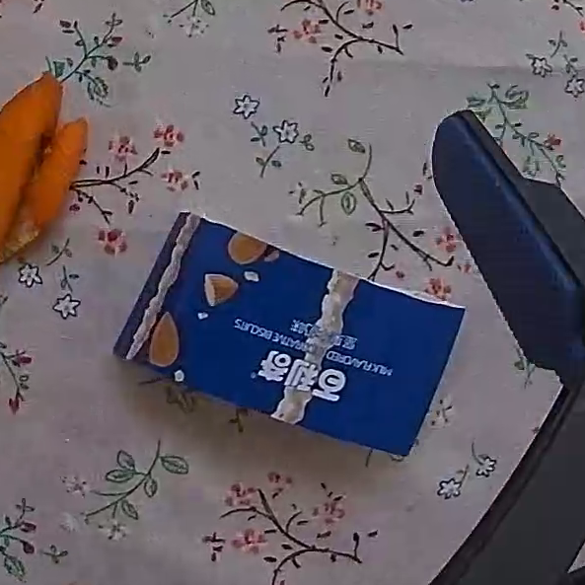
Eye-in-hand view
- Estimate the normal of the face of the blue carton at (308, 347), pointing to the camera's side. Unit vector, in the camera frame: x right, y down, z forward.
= (0.09, -0.04, -1.00)
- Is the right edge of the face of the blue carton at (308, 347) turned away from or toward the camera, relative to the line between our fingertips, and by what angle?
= toward by 5 degrees
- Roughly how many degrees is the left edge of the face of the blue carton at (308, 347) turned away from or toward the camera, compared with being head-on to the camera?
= toward by 6 degrees
